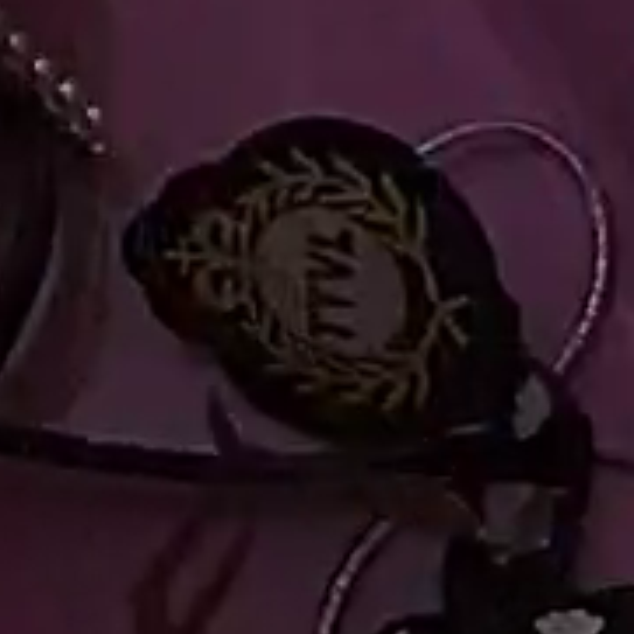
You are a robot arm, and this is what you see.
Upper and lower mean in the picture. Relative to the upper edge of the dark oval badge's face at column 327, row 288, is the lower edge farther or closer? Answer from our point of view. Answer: Farther
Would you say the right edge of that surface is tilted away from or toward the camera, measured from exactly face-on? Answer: Toward the camera
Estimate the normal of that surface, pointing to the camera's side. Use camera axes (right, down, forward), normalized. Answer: x=-0.42, y=0.28, z=-0.86
